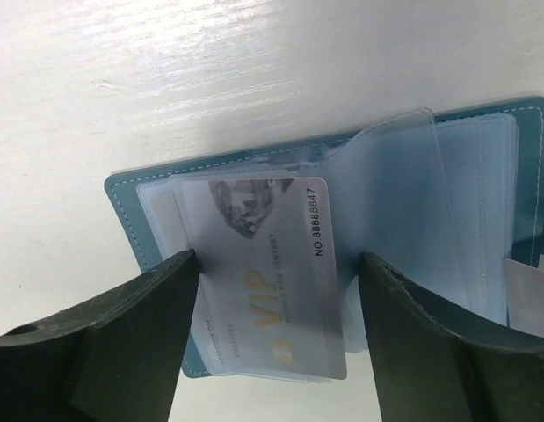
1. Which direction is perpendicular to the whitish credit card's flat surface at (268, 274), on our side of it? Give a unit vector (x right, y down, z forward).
x=-0.24, y=0.42, z=-0.87
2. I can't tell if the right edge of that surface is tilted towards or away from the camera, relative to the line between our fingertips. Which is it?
towards
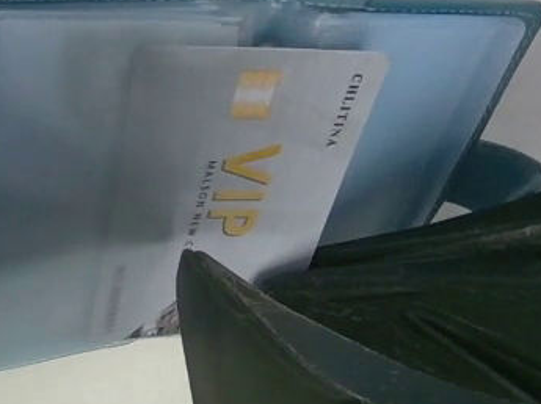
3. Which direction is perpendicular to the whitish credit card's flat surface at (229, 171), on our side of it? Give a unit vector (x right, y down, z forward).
x=0.46, y=0.59, z=-0.67
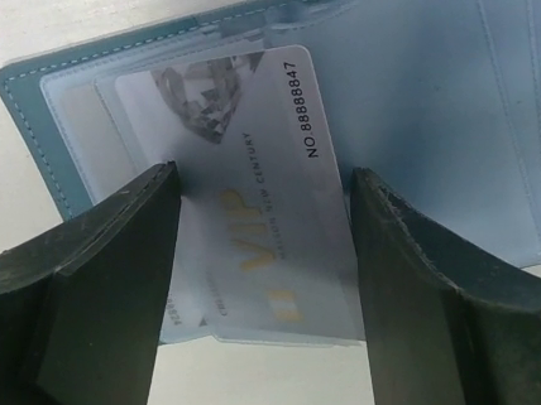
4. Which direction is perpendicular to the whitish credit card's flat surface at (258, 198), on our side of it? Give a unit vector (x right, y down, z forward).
x=-0.11, y=0.57, z=-0.81
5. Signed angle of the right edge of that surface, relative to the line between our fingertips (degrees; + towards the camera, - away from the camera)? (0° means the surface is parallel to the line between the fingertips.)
4
